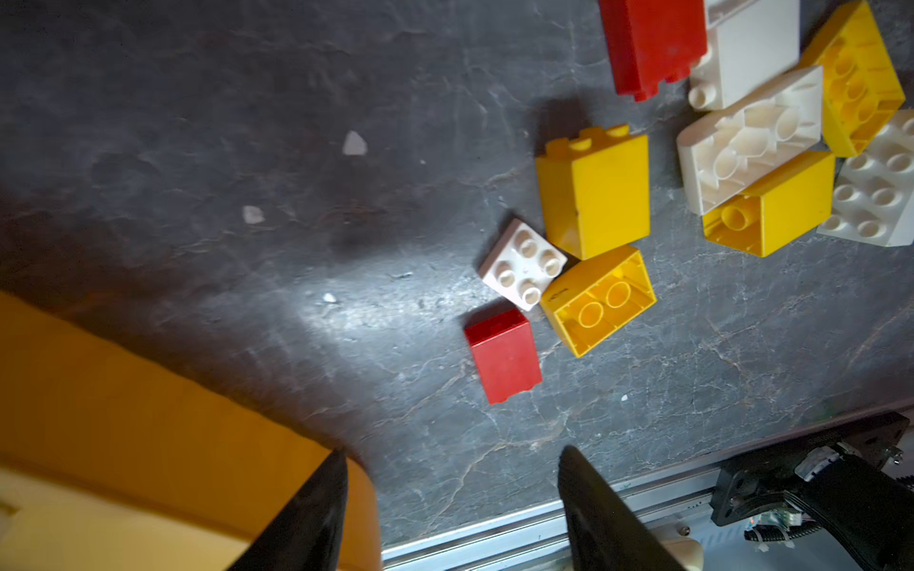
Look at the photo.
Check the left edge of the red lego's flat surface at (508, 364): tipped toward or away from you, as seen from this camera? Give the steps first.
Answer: Normal (right, down, forward): x=0.22, y=0.38, z=-0.90
Result: toward
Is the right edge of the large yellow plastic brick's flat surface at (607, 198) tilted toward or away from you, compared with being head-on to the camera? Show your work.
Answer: Normal (right, down, forward): x=0.21, y=0.37, z=-0.91
Result: away
